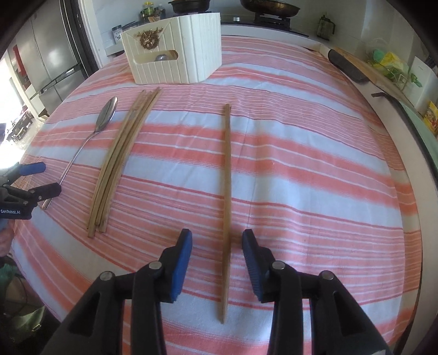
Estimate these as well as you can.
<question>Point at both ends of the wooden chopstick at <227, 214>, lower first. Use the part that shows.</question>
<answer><223, 323> and <227, 103></answer>
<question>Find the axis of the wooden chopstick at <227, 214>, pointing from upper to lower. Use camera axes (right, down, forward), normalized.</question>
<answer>[-0.03, 0.84, -0.54]</answer>
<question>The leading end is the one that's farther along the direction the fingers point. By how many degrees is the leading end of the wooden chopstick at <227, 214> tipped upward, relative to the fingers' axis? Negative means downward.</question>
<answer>46</answer>
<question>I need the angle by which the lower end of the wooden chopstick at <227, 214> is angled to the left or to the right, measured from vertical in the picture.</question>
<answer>1° to the left</answer>
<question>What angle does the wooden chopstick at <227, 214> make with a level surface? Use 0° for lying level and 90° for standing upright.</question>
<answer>1°</answer>
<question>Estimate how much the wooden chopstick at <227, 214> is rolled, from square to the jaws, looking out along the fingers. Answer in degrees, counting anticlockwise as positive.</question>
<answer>-3</answer>
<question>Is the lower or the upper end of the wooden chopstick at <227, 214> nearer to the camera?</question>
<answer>the lower end</answer>
